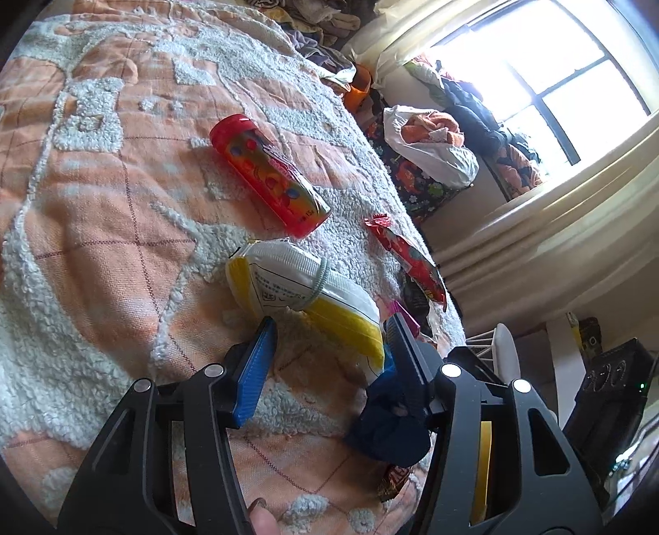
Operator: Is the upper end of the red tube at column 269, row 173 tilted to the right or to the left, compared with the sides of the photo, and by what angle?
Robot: 40° left
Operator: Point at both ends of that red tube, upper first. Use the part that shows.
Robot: column 223, row 118 and column 315, row 229
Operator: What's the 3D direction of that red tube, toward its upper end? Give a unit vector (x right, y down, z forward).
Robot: [-0.63, -0.75, -0.21]
